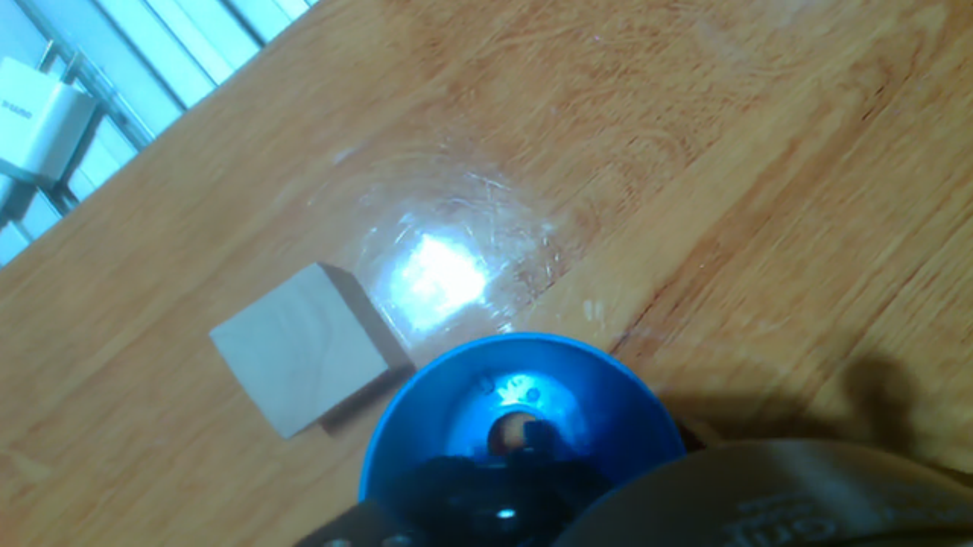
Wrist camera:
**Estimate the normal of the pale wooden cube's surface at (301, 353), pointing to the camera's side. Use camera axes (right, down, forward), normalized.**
x=-0.02, y=-0.08, z=-1.00

